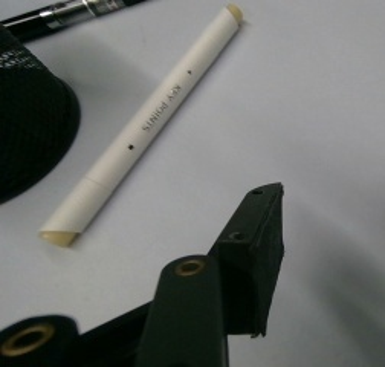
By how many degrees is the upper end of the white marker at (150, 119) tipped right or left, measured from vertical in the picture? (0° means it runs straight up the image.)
right by 38°
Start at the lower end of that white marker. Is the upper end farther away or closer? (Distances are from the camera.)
farther away
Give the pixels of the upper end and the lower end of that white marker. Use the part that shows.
(237, 8) and (53, 243)
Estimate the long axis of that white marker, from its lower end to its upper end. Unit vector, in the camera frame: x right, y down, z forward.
[0.51, -0.83, 0.20]
